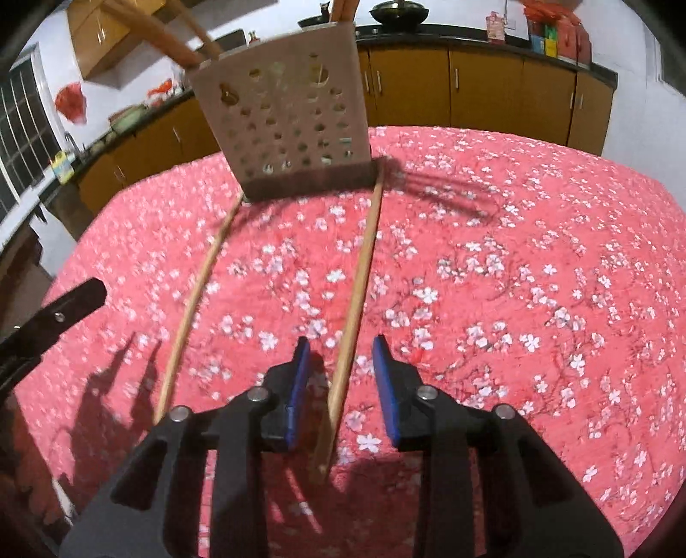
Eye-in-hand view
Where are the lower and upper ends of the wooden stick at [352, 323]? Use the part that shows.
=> [316, 483] and [383, 159]
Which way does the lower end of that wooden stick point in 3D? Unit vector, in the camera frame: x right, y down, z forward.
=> x=-0.20, y=0.79, z=-0.58
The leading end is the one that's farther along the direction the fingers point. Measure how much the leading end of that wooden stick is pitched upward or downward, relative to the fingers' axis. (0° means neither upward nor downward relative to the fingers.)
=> 39° upward
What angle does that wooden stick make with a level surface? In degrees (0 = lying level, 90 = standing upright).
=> 0°
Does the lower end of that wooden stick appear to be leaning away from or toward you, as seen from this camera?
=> Toward me
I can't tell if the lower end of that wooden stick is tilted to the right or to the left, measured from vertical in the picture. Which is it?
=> To the left
